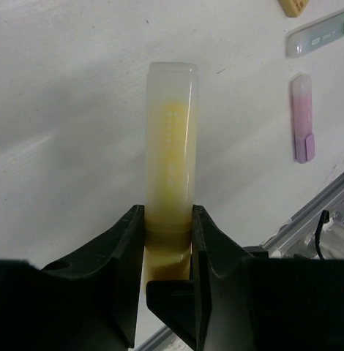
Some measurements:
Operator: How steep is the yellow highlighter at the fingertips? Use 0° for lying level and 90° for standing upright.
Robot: 11 deg.
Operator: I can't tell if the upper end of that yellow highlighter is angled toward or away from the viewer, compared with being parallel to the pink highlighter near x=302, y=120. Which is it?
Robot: Away from the viewer.
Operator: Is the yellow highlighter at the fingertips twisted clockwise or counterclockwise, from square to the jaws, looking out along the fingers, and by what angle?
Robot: 4 deg clockwise.
